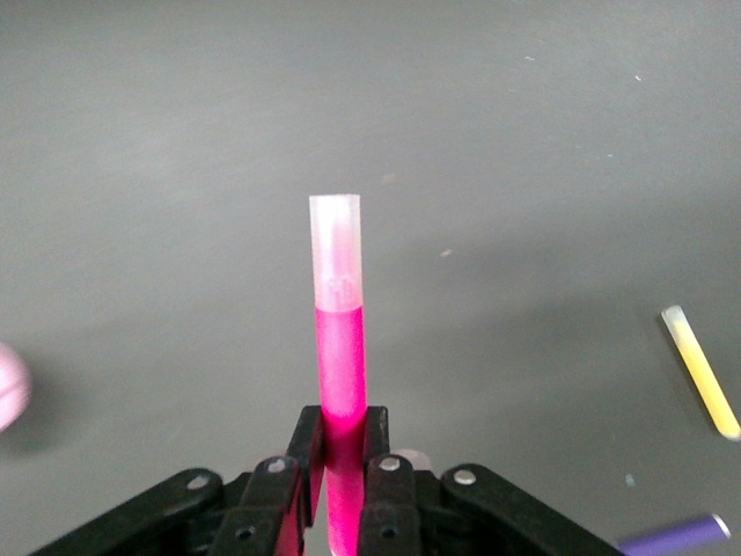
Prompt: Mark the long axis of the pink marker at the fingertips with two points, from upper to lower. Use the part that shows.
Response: 333,195 and 350,555

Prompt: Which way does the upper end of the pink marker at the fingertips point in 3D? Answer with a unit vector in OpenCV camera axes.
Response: [-0.03, -0.99, -0.15]

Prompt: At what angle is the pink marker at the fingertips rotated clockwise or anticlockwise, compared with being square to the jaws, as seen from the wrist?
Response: 1 degree anticlockwise

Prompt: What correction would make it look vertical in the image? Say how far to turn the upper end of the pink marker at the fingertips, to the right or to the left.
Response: turn it 3 degrees right

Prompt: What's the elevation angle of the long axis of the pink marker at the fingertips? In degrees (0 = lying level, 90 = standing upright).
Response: 2 degrees

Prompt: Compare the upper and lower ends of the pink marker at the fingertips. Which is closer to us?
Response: upper

